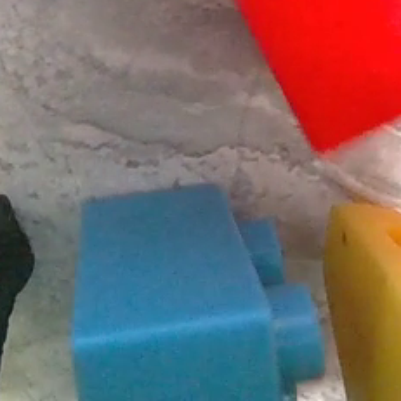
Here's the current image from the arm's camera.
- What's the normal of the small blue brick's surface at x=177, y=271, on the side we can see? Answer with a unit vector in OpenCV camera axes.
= [-0.11, -0.91, -0.40]
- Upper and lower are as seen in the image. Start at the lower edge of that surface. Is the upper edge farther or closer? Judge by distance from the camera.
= Farther.
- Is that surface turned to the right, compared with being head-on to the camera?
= No.
